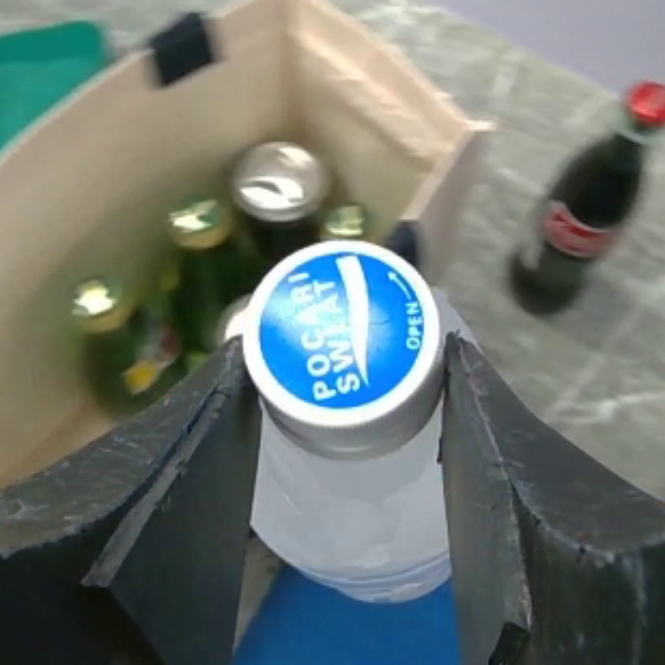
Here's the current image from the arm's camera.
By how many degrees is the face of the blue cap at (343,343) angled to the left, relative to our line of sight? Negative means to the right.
5
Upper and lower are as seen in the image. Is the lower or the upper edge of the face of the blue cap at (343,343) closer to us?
the lower edge
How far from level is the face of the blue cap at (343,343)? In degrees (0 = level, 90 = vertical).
7 deg
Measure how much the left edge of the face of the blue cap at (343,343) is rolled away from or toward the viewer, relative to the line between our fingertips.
away from the viewer by 1 deg
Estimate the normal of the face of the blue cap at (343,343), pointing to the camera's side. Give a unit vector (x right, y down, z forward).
(-0.09, -0.30, -0.95)
